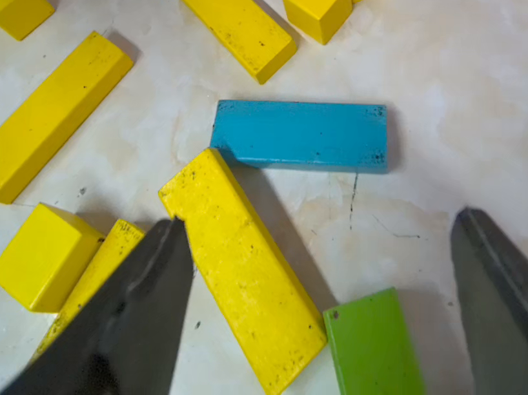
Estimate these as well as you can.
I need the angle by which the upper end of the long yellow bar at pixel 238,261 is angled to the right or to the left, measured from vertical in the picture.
28° to the left

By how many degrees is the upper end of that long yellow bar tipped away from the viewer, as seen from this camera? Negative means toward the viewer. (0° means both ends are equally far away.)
6

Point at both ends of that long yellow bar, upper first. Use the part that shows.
185,164 and 299,374

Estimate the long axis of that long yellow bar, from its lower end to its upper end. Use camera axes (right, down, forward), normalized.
(-0.57, -0.81, 0.15)

